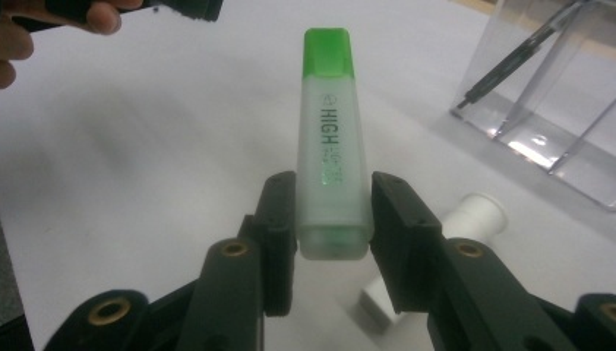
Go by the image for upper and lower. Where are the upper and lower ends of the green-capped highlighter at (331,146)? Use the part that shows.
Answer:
(323,28) and (339,259)
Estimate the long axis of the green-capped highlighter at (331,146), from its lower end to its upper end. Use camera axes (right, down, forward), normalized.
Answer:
[-0.01, -0.80, 0.60]
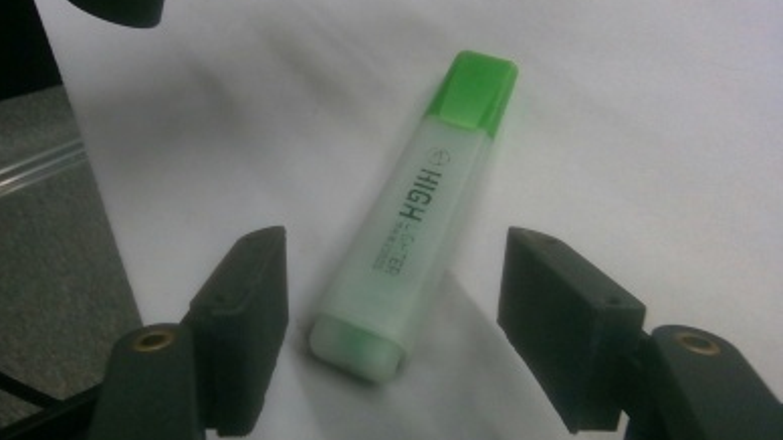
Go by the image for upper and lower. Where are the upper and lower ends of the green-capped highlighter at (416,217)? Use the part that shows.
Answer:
(490,54) and (346,371)
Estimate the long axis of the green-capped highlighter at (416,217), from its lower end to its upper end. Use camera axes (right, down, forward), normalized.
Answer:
[0.36, -0.74, 0.57]
